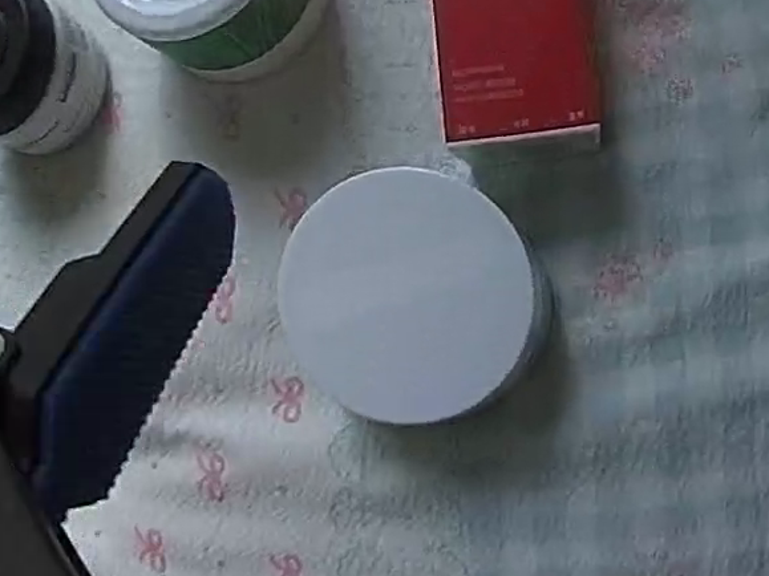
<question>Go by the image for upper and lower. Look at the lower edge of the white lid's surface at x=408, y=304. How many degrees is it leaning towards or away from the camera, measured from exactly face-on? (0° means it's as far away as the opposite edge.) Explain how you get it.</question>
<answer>Normal (right, down, forward): [-0.28, -0.06, -0.96]
Result: Towards by 3 degrees.</answer>
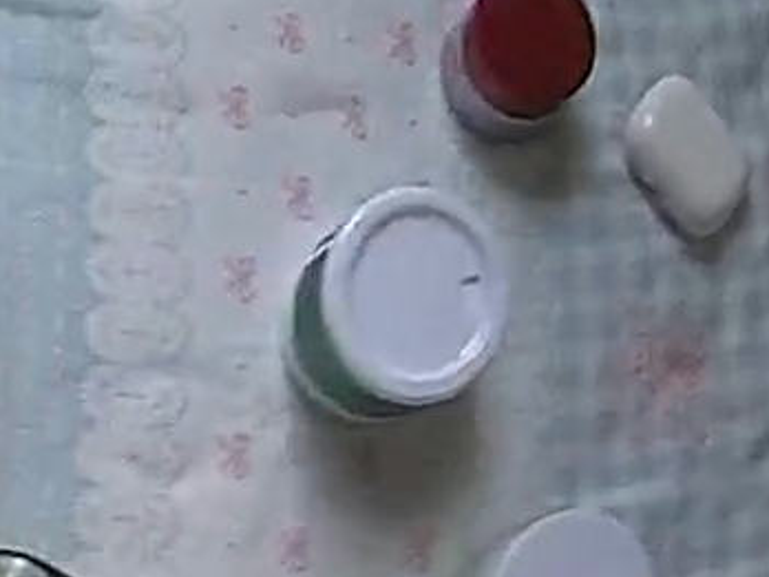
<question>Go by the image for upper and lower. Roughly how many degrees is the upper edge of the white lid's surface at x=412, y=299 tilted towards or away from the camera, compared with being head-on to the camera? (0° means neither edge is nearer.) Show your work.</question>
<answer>Normal (right, down, forward): [0.37, -0.22, -0.90]
Result: Away by 13 degrees.</answer>
